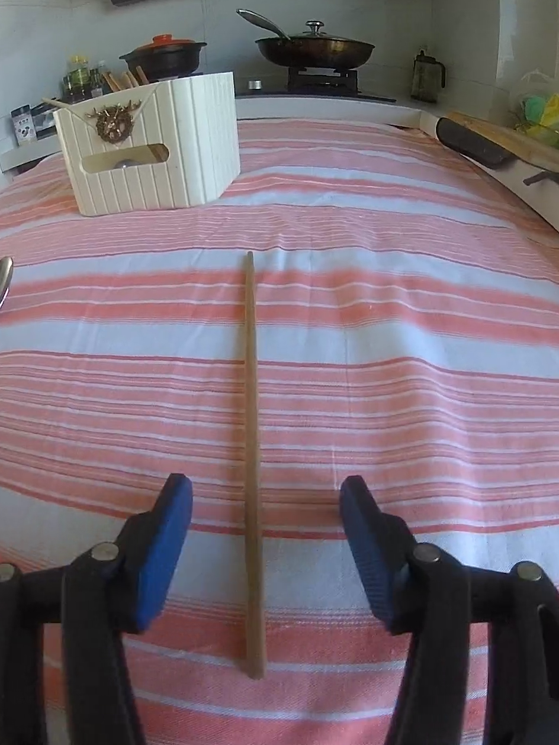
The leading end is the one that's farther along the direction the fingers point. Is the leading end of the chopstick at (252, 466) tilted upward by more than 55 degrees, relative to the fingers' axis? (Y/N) N
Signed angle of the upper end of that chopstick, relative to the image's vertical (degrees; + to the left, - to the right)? 1
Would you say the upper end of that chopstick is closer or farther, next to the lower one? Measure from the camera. farther
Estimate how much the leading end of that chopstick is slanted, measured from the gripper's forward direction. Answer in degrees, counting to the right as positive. -2
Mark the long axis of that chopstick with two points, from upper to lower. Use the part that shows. (249, 251) and (257, 678)
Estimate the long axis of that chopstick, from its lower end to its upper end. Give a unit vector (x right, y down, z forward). (-0.06, -0.73, 0.68)
